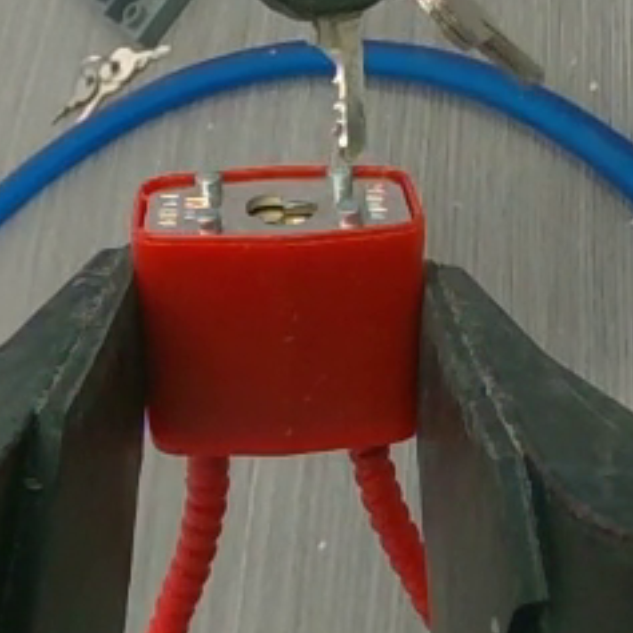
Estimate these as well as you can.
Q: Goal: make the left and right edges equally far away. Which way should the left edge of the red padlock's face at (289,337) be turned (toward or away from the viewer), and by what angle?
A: Turn it away from the viewer by 4°
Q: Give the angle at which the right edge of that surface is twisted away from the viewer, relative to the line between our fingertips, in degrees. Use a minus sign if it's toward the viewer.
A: 3
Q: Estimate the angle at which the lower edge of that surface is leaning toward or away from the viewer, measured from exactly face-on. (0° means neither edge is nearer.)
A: Away from the viewer by 29°
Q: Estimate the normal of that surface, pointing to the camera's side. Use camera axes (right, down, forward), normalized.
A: [0.08, 0.46, -0.88]
